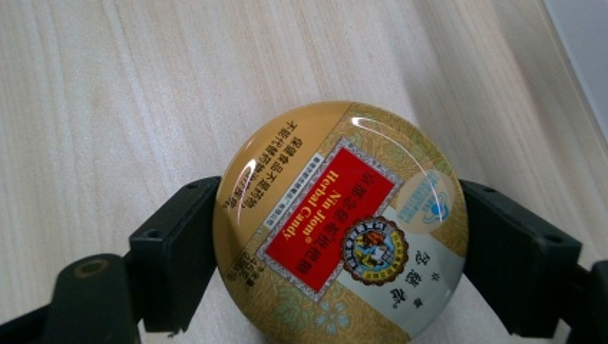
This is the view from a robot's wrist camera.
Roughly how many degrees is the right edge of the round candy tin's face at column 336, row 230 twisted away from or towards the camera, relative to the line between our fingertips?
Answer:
towards by 1°
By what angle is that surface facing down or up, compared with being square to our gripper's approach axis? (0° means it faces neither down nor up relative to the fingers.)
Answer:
up by 25°
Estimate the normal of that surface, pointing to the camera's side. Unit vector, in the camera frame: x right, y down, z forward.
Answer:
[0.00, -0.13, -0.99]
